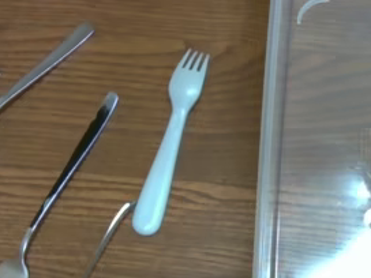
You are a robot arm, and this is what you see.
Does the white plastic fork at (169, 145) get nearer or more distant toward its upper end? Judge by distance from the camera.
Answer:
More distant
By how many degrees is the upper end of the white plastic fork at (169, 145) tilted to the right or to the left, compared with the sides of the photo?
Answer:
17° right
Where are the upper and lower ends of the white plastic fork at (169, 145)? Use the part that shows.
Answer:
(197, 50) and (143, 235)
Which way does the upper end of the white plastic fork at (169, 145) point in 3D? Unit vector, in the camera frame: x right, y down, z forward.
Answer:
(0.28, -0.89, 0.35)
